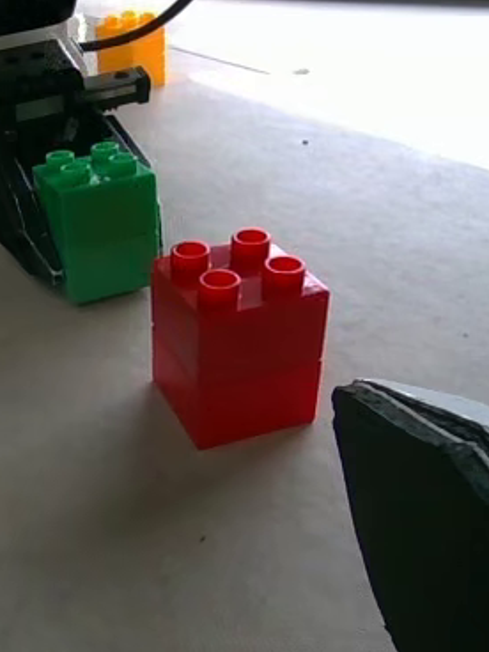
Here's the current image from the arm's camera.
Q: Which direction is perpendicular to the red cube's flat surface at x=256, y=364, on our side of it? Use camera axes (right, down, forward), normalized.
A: [0.40, 0.50, -0.77]
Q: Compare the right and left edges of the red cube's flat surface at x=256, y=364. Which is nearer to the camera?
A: left
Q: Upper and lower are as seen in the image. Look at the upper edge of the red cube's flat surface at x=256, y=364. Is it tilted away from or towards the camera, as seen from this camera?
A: towards
